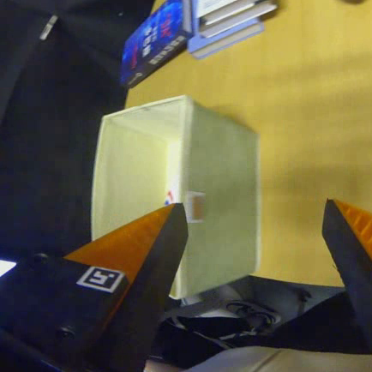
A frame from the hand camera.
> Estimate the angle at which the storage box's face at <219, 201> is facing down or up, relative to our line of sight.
Down by 6 degrees.
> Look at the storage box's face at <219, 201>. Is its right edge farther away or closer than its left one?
Farther away.
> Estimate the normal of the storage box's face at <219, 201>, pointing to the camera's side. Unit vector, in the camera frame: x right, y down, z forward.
(0.74, 0.05, -0.67)
